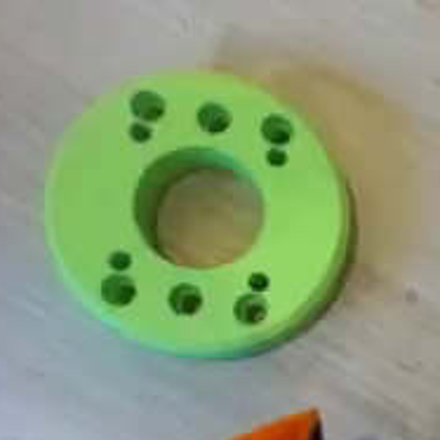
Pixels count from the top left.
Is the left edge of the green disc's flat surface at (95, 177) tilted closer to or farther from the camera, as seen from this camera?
farther
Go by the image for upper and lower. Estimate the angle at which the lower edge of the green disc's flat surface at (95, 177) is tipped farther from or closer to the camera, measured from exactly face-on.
closer by 19 degrees
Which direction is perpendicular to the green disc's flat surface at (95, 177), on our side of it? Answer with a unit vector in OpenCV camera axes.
x=-0.16, y=-0.28, z=-0.95
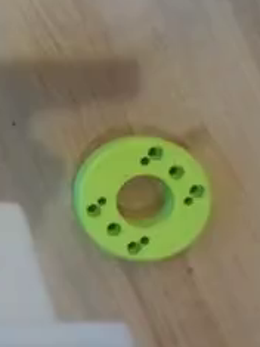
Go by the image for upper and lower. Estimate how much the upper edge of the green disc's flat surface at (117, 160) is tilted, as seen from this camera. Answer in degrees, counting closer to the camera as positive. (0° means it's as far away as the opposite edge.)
9
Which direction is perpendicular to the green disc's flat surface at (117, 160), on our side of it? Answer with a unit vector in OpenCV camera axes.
x=0.28, y=0.17, z=-0.94
